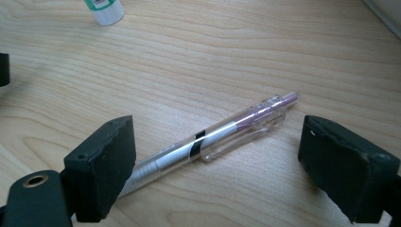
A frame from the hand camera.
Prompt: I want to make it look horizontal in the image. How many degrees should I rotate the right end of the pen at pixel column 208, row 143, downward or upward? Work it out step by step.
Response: Ends: right column 300, row 99; left column 114, row 187
Result: Turn it down by 25°.

